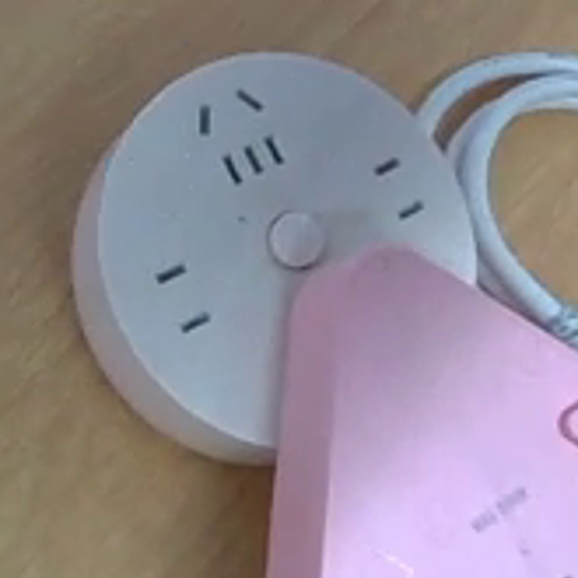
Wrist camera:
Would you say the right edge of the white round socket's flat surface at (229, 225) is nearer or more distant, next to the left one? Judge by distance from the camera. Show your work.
Normal (right, down, forward): (0.32, -0.24, -0.91)
Result: More distant.
